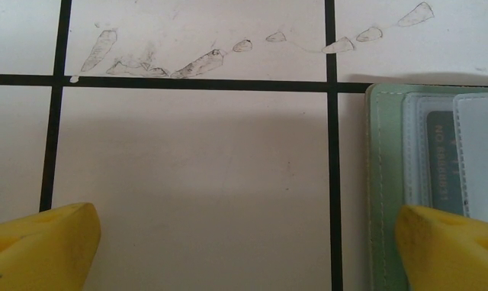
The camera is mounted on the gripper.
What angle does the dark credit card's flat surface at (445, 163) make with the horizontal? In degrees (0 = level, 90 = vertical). 1°
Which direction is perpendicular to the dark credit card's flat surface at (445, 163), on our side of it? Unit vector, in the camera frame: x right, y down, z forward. x=0.04, y=-0.03, z=-1.00
